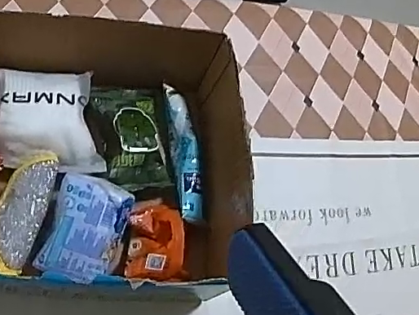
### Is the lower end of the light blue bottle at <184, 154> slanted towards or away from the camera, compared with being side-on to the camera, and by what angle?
Towards by 25°.

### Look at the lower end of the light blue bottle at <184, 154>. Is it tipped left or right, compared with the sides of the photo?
Right.

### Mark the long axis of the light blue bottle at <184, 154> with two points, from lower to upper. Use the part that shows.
<194, 224> and <172, 85>

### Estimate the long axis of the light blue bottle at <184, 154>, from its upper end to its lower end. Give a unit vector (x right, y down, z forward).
[0.18, 0.90, -0.41]

